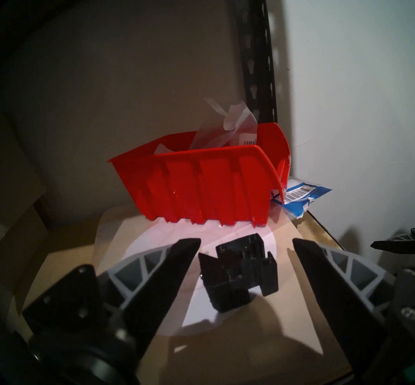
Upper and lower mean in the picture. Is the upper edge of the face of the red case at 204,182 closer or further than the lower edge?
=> closer
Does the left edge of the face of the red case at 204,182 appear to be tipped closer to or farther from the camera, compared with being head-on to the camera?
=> farther
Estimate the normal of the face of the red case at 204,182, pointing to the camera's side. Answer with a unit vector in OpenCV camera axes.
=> [-0.36, 0.61, -0.71]
